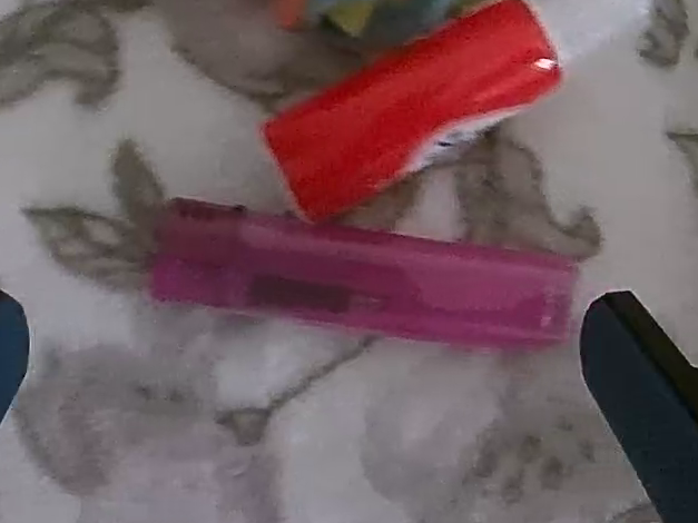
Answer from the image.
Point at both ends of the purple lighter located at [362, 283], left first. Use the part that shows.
[152, 243] and [573, 311]
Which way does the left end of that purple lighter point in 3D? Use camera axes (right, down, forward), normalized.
(-0.98, -0.17, -0.08)
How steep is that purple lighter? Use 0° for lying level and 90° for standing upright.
0°
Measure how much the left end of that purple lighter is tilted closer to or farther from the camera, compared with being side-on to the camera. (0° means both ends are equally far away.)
7° closer
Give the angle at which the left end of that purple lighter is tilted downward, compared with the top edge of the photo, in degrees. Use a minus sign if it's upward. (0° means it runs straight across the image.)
-9
